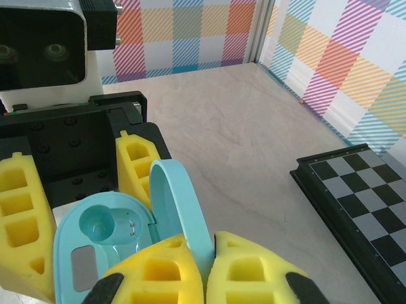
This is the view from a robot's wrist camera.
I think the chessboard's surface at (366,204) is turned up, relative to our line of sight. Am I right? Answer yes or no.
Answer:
Yes.
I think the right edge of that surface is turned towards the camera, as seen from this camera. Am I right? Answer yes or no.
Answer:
No.
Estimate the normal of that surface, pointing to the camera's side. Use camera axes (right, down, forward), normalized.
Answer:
[0.08, -0.67, -0.73]
